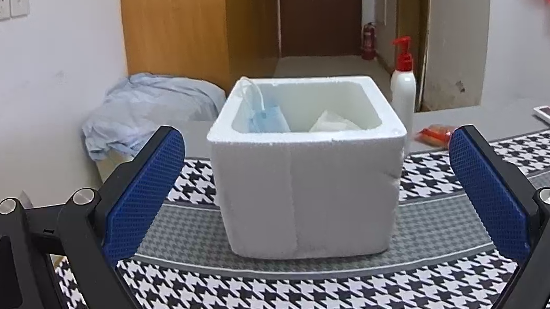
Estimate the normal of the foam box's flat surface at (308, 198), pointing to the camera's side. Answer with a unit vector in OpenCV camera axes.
(-0.05, 0.53, -0.85)

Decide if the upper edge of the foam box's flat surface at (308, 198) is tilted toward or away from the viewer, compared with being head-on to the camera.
Toward

